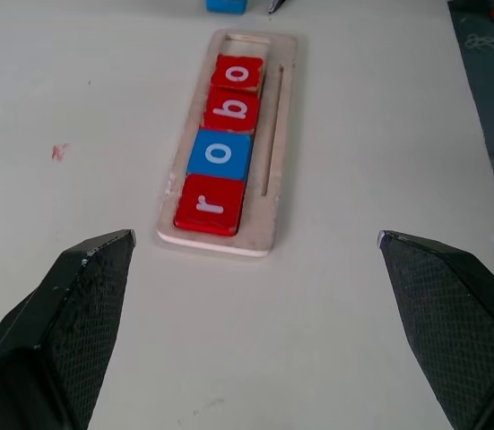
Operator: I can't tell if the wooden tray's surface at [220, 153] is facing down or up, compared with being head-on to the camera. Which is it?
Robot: up
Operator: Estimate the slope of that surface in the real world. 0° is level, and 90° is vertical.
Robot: 0 degrees
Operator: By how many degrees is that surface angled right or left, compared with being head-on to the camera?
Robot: right by 1 degree
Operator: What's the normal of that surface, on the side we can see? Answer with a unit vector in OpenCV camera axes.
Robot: (0.08, -0.47, -0.88)
